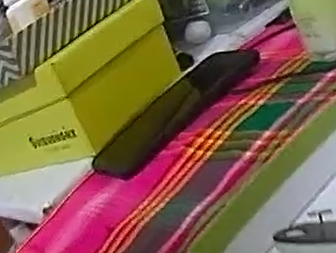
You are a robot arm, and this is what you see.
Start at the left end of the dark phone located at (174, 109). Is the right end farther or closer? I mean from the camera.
Farther.

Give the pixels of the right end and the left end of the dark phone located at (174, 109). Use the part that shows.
(253, 45) and (100, 179)

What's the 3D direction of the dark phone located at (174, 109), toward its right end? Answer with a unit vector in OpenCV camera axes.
[0.73, -0.60, 0.32]

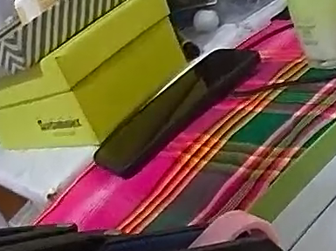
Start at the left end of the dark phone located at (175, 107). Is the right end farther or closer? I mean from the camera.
Farther.

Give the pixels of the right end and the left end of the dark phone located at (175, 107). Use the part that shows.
(252, 47) and (101, 171)

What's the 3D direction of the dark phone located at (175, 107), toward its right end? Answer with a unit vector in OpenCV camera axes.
[0.77, -0.60, 0.22]

